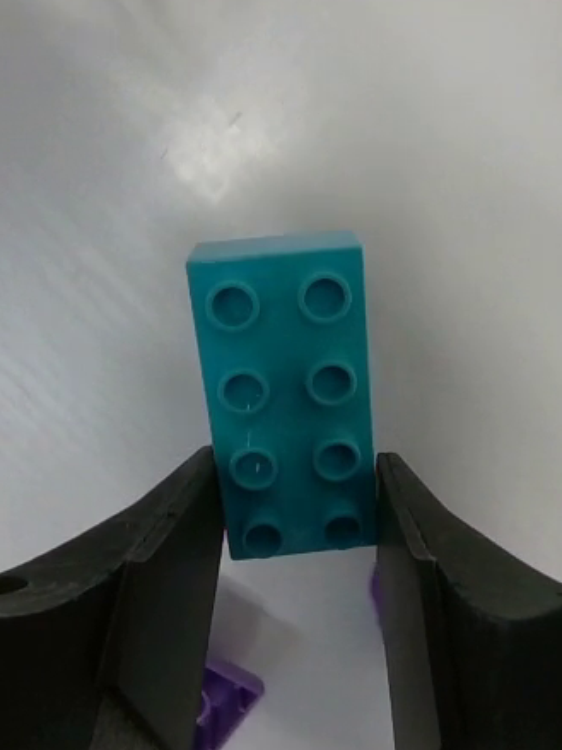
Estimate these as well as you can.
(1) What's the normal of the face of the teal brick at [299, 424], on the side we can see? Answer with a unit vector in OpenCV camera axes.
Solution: [0.02, 0.34, -0.94]
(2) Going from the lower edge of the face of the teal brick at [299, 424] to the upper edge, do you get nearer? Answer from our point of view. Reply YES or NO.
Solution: YES
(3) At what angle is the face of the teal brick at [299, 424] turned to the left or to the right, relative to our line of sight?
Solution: right by 3°
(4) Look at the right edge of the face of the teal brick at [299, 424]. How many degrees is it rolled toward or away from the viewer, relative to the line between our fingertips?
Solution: away by 5°
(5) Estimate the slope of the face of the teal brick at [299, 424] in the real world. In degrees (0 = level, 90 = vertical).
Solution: 7°
